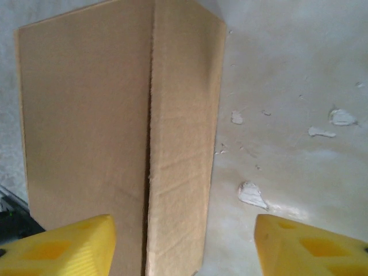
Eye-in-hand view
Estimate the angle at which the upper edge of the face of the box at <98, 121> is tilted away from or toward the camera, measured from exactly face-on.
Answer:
toward the camera by 6°
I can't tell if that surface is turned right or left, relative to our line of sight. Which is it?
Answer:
left
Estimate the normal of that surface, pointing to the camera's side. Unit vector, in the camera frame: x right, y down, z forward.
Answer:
x=-0.59, y=0.11, z=-0.80
